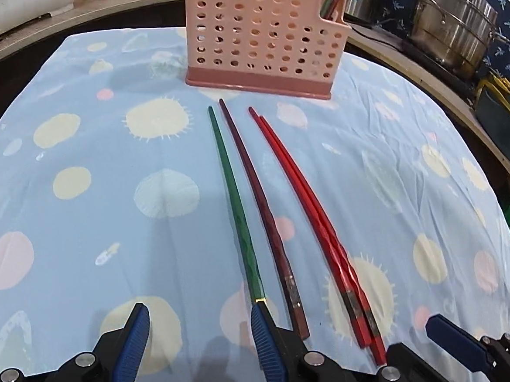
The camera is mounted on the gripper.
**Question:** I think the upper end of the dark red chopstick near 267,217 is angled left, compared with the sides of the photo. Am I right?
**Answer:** Yes

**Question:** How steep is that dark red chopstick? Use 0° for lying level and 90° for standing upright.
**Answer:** 0°

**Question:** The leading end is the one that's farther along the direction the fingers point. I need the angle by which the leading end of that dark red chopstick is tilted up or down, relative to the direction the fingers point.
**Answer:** Up by 45°

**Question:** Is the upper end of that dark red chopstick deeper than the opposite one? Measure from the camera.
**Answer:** Yes

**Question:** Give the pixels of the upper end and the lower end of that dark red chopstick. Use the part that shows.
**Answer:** 220,99 and 303,339

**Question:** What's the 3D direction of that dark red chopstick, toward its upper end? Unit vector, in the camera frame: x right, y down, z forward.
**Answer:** x=-0.27, y=-0.76, z=0.59

